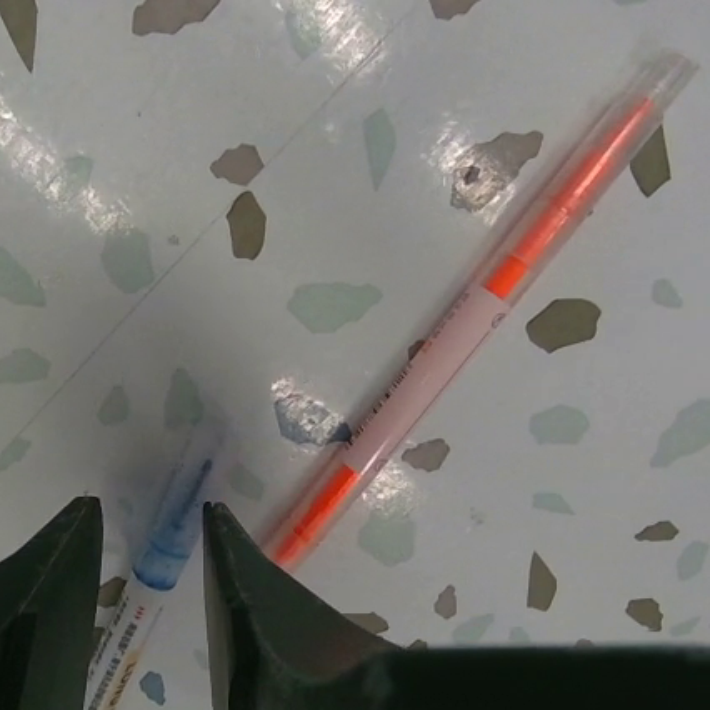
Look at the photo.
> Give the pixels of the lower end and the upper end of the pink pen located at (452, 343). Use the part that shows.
(277, 562) and (683, 56)
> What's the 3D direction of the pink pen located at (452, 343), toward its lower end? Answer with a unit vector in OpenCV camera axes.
x=-0.58, y=0.80, z=0.11
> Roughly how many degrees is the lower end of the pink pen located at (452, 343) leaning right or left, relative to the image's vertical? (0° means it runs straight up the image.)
39 degrees left.
